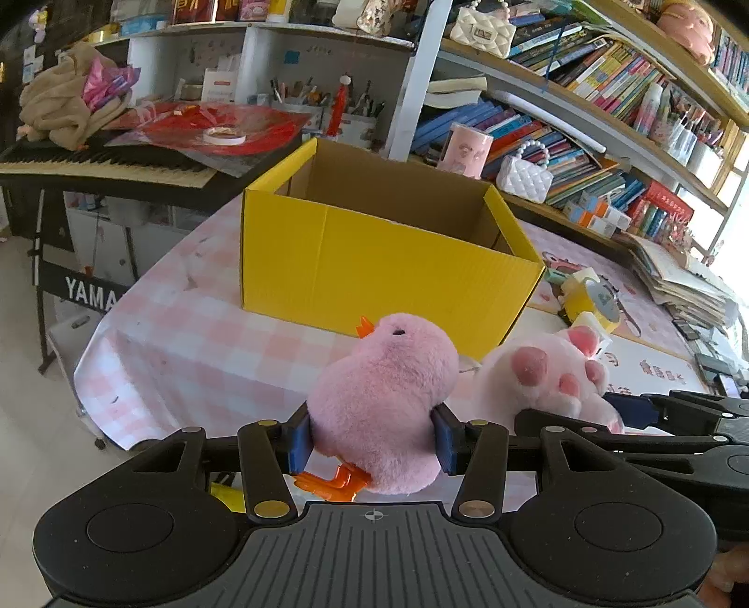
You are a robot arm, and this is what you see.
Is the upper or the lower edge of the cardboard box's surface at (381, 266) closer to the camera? The upper edge.
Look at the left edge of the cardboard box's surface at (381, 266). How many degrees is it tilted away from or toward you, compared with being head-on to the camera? Away from me by 5°.
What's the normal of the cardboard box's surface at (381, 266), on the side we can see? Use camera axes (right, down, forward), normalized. x=-0.09, y=0.61, z=-0.79
